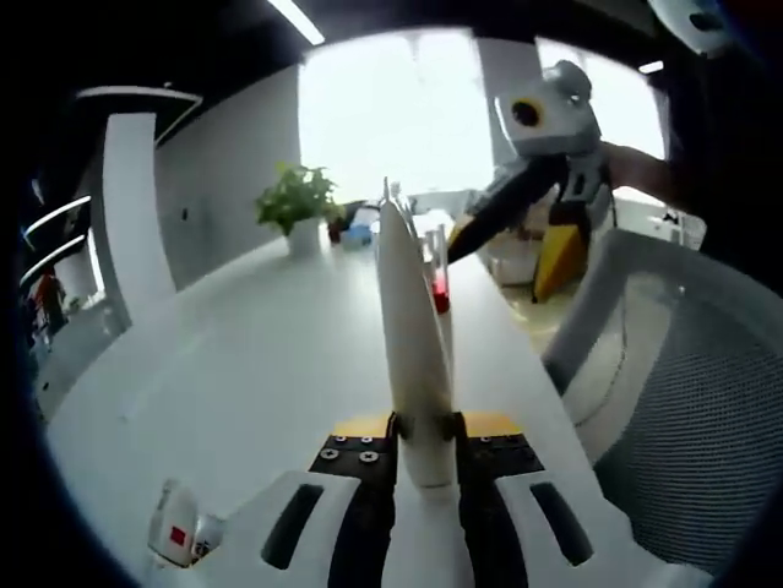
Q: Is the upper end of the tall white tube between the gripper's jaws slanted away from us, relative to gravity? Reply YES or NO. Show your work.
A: Ends: upper column 397, row 197; lower column 430, row 488
Axis, lower to upper (right, down, forward): (-0.12, -0.98, -0.16)
Up: (-0.14, -0.91, -0.39)
Result: YES
